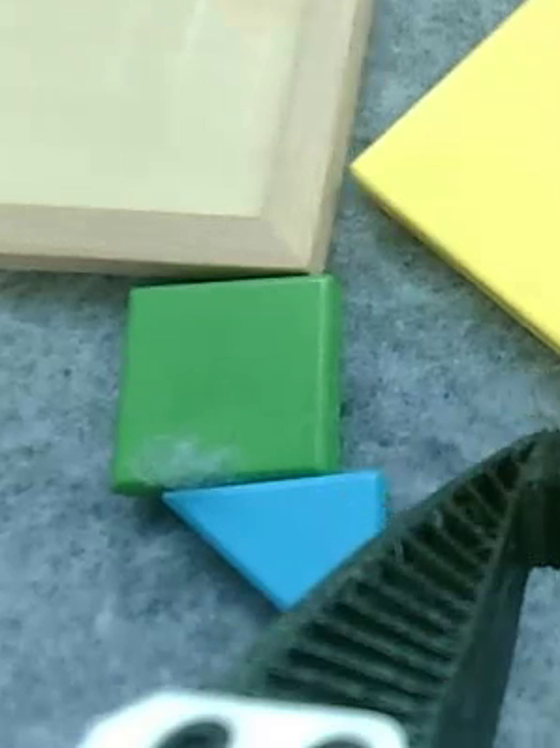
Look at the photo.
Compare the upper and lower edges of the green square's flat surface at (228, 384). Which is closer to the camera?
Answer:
the lower edge
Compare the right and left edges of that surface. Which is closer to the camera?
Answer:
the right edge
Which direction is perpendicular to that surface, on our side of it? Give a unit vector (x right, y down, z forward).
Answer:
[-0.33, -0.25, -0.91]
